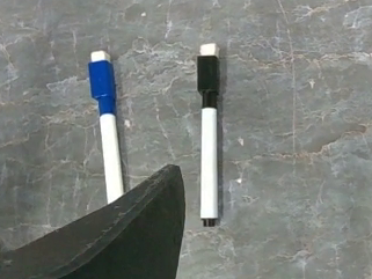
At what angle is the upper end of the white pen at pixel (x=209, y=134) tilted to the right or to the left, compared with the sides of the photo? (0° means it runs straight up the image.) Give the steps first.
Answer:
Ends: upper (x=209, y=44); lower (x=209, y=226)
Result: 0 deg
